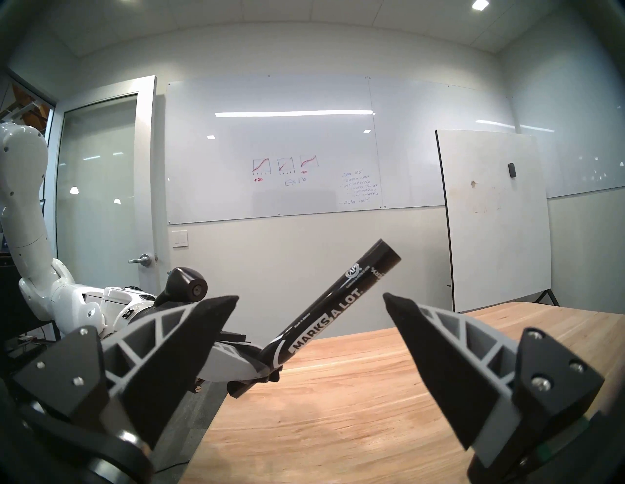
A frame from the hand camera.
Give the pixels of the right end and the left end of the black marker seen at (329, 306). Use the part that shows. (391, 248) and (263, 366)
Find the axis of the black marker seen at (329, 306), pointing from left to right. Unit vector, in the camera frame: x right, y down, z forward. (0.68, -0.71, -0.20)
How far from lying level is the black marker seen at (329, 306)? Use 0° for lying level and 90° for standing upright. 40°
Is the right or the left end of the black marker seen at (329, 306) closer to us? the right end
